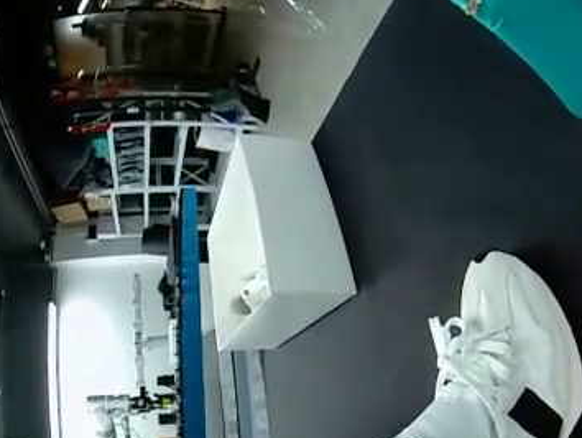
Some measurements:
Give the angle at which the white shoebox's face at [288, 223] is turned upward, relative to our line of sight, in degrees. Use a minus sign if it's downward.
36
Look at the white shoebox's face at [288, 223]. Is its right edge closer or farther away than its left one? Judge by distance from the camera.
farther away
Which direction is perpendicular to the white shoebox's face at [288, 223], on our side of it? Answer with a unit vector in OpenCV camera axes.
x=0.41, y=-0.55, z=-0.73
